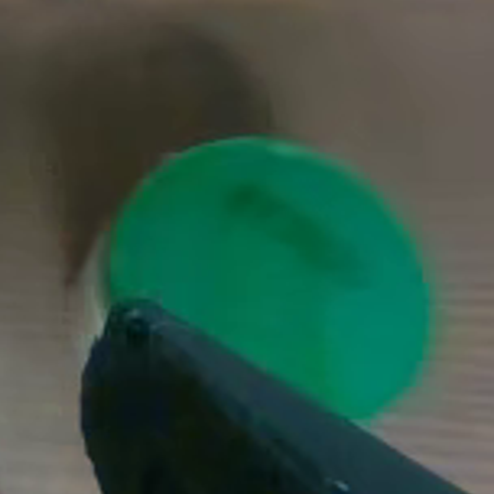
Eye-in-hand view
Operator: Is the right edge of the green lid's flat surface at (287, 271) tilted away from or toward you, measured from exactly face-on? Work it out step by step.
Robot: Normal (right, down, forward): [0.20, -0.19, -0.96]
Result: Away
